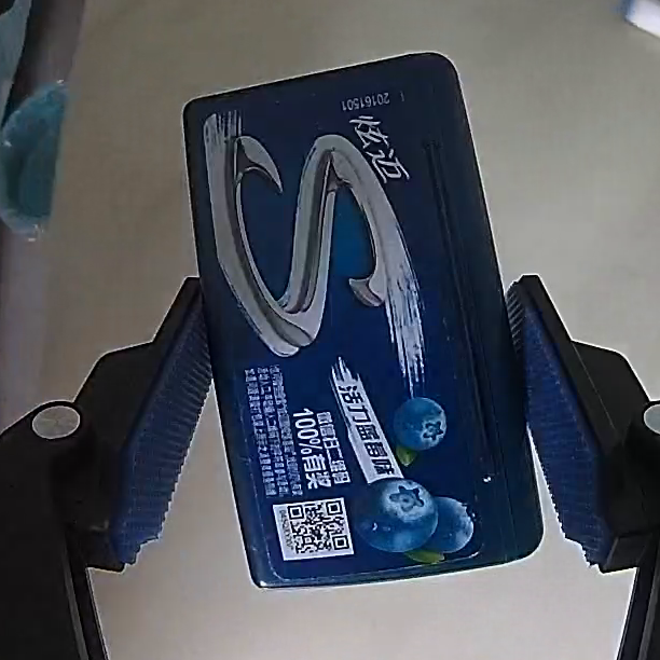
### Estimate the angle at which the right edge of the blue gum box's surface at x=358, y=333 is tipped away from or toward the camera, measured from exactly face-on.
Toward the camera by 8°

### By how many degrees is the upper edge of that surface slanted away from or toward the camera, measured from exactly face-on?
Away from the camera by 4°

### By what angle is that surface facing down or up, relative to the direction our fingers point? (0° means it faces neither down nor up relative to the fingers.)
Up by 36°

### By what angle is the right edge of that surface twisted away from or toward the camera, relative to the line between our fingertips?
Toward the camera by 8°

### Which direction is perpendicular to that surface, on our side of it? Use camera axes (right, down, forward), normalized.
(-0.19, -0.07, -0.98)

